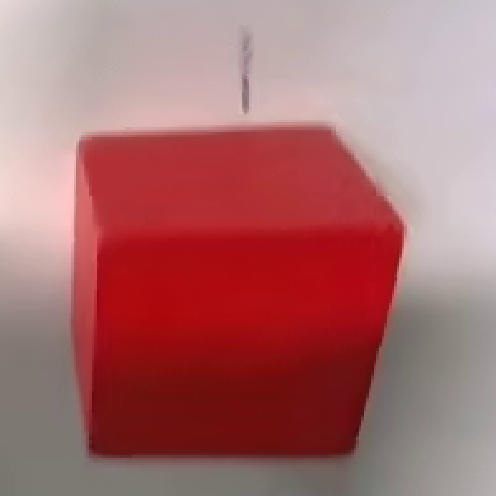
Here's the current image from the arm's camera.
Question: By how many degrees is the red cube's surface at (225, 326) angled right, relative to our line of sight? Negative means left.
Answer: 11

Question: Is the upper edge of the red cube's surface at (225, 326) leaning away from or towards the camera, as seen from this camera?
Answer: towards

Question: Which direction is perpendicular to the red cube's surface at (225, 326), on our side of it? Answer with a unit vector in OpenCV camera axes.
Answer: (0.20, 0.38, -0.90)

